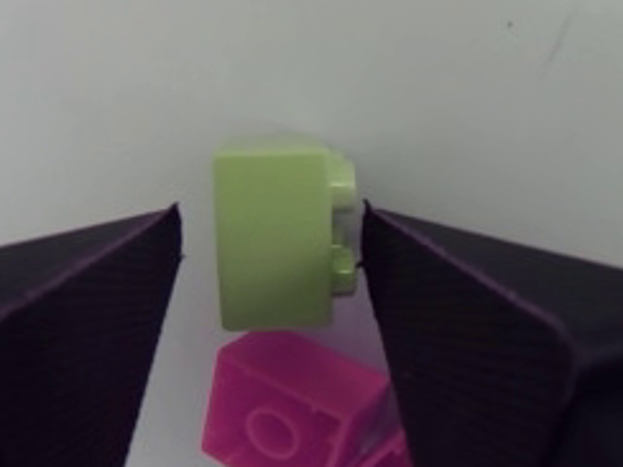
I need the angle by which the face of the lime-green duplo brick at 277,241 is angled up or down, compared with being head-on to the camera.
17° down
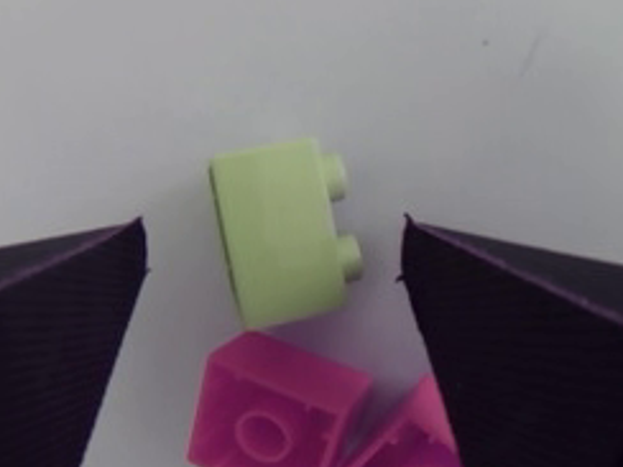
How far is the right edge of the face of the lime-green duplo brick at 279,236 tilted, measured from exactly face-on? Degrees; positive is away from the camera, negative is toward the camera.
1
